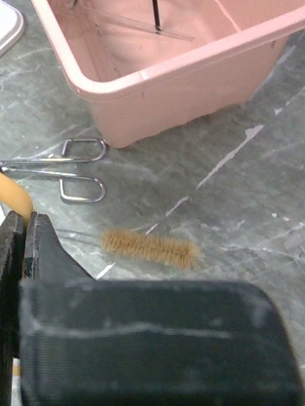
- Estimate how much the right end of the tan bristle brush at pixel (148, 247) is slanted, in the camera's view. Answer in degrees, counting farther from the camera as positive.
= -2
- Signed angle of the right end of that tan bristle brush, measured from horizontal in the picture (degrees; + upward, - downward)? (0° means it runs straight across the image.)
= -11
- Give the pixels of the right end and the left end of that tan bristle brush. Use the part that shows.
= (199, 257) and (101, 238)
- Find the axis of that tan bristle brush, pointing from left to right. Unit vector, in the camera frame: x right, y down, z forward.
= x=0.99, y=0.16, z=-0.04
